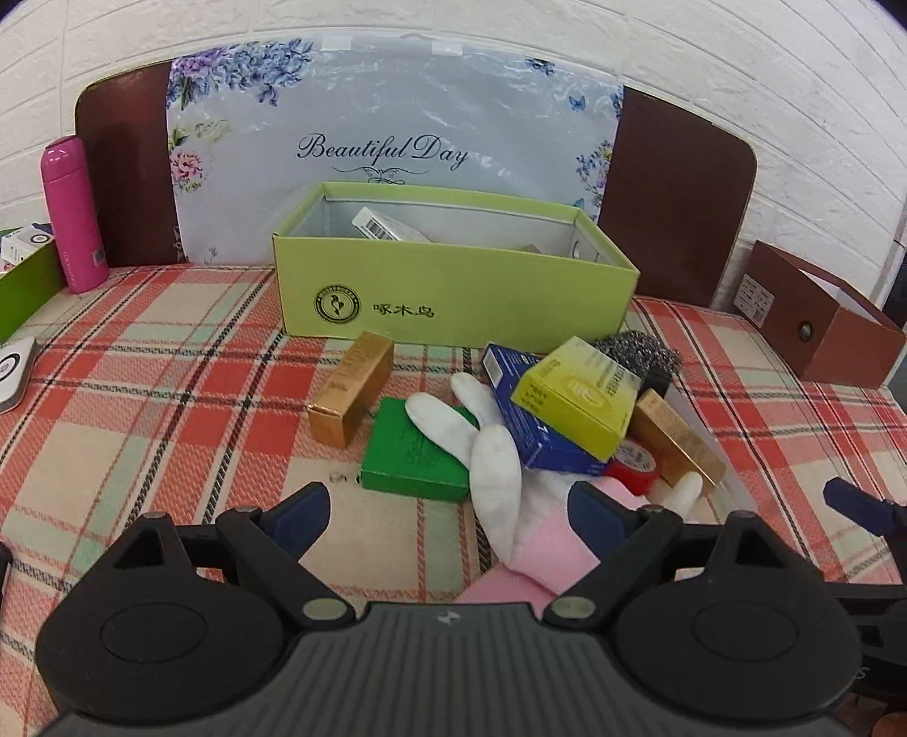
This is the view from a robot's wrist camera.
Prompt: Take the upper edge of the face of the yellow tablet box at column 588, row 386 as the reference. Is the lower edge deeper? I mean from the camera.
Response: nope

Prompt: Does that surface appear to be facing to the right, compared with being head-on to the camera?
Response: yep

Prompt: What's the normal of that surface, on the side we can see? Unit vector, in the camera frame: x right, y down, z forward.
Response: [0.35, -0.81, -0.46]

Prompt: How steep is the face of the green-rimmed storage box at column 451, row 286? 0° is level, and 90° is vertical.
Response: 89 degrees

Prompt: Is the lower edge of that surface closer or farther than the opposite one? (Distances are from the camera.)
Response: farther

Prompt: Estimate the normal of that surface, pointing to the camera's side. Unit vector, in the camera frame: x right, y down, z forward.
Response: [0.04, 0.66, -0.75]

